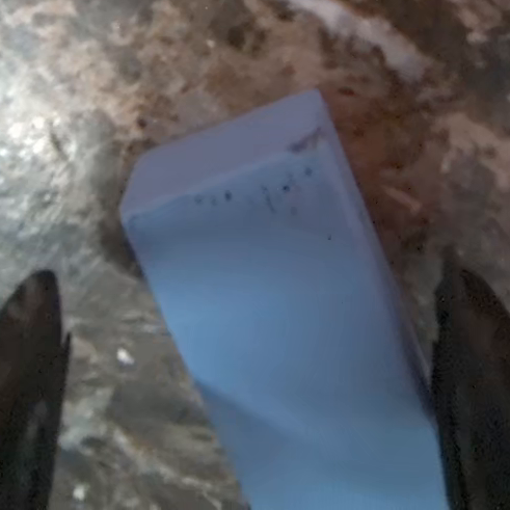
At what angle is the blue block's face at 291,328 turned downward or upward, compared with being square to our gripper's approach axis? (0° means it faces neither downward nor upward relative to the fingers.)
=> up by 19°
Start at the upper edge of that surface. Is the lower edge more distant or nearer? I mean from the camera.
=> more distant
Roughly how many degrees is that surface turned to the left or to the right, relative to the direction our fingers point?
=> left by 4°
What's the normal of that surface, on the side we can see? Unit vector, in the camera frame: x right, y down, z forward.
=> [-0.06, 0.54, -0.84]
